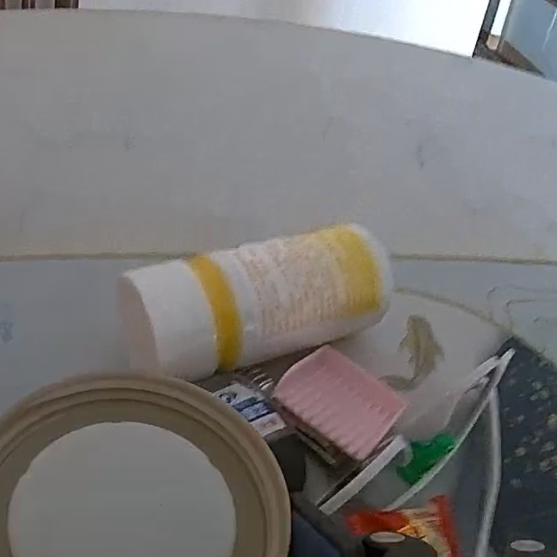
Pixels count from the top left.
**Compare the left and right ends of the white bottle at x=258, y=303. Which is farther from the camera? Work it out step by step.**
Ends: right x=391, y=269; left x=124, y=338
Axis, left to right (right, down, forward): (0.84, -0.20, 0.50)
Result: the right end

